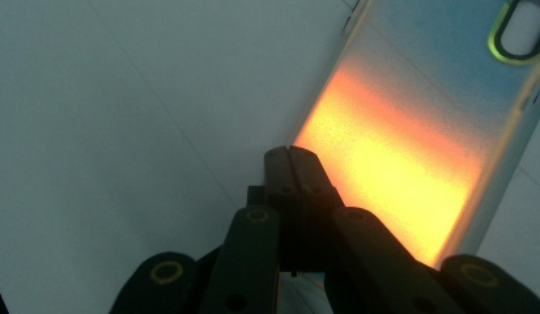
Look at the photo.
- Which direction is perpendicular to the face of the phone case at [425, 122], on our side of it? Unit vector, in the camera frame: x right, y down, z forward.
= (-0.13, -0.17, -0.98)
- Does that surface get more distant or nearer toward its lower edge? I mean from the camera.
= nearer
